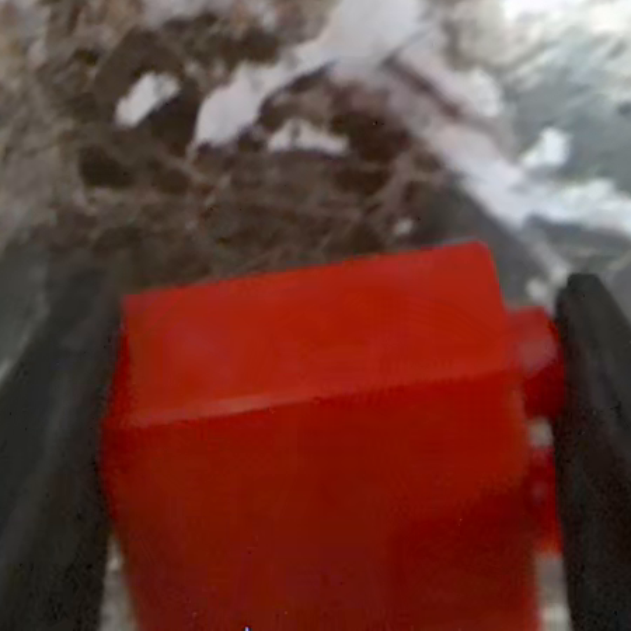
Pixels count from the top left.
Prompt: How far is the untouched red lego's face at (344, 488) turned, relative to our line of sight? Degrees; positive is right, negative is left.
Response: 5

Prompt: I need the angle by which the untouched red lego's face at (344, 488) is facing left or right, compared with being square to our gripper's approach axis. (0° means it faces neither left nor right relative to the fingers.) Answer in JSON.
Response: {"direction": "right", "degrees": 2}

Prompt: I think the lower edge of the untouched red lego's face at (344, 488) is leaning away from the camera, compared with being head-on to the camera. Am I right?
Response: yep

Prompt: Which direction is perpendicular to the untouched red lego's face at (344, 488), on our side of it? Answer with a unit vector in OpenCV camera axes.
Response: [0.04, 0.62, -0.78]

